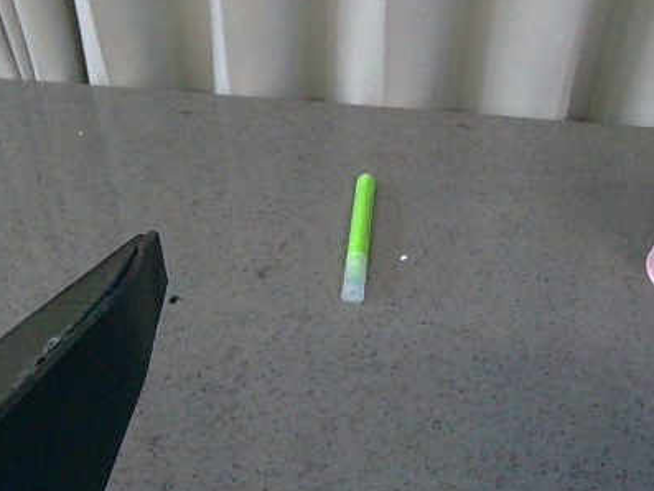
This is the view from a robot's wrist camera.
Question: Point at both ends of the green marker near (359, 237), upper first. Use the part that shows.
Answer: (367, 173) and (351, 302)

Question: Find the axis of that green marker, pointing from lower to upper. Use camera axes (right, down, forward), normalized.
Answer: x=0.12, y=-0.68, z=0.72

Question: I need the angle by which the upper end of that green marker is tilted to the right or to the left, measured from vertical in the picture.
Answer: 7° to the right

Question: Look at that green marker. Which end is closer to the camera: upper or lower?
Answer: the lower end

